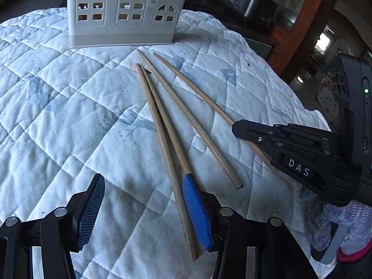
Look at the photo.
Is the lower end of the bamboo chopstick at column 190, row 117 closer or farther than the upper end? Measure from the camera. Closer.
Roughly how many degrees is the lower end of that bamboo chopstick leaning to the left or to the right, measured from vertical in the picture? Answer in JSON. {"direction": "right", "degrees": 37}
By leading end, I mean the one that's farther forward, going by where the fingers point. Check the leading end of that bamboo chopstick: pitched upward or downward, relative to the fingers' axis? Up.
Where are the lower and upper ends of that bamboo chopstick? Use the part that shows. column 238, row 188 and column 136, row 50
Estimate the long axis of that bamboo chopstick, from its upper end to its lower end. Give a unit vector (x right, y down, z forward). [0.53, 0.78, -0.33]
